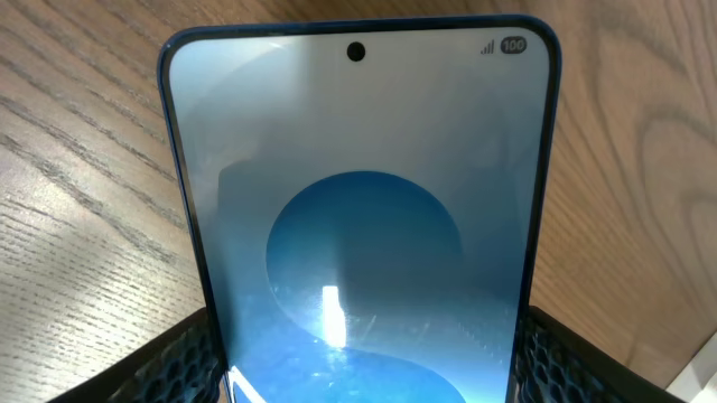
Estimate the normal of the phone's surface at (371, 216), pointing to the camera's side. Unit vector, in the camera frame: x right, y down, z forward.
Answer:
[-0.05, 0.34, -0.94]
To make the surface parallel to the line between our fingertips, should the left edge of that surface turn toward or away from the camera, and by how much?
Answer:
turn it 2 deg toward the camera
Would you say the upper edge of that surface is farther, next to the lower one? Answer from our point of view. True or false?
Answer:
false
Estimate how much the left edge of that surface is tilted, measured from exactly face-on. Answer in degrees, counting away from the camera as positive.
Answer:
1
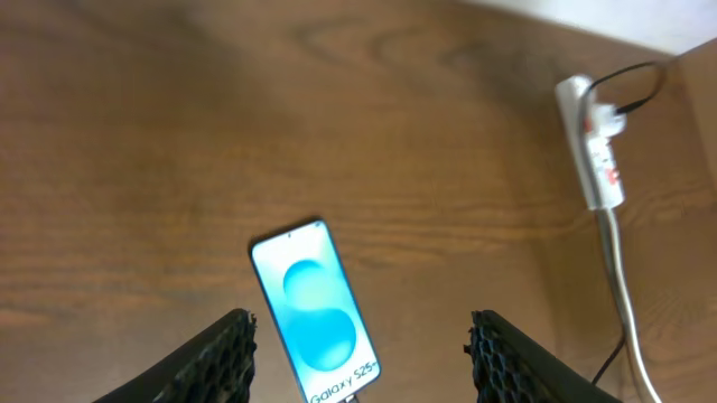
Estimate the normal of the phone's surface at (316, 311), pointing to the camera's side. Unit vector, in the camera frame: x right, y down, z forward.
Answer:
[0.44, -0.18, -0.88]
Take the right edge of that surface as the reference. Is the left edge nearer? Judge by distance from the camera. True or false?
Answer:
true
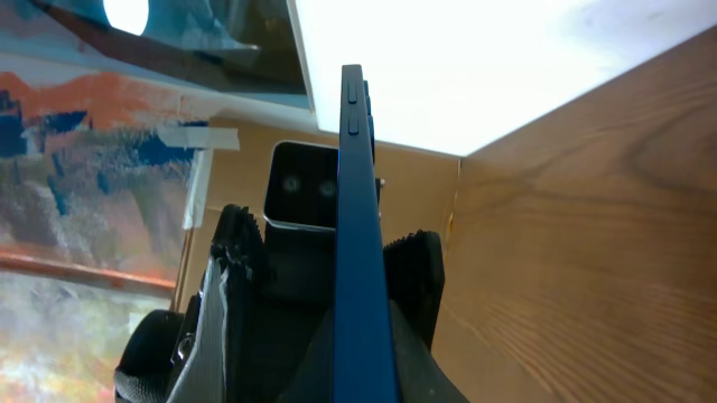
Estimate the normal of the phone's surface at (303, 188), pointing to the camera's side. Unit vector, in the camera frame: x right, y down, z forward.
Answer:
[0.08, -0.20, -0.98]
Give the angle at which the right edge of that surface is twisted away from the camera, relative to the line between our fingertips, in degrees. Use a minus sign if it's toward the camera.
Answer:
4
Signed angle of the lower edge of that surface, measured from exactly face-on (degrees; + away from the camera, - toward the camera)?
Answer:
-13
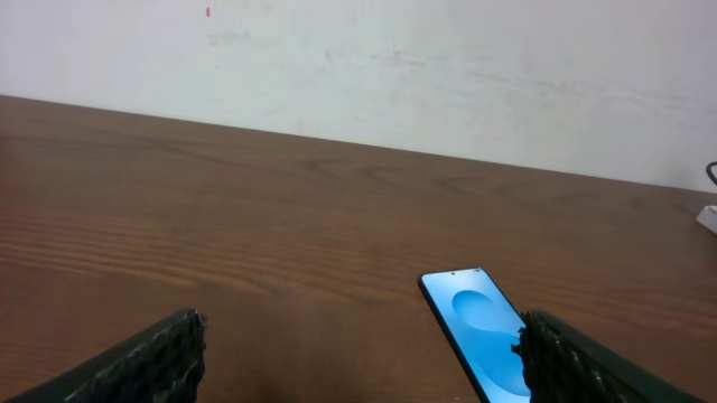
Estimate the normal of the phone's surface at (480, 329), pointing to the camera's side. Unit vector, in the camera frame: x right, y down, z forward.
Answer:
[0.14, -0.83, -0.53]
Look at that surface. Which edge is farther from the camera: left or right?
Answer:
the right edge
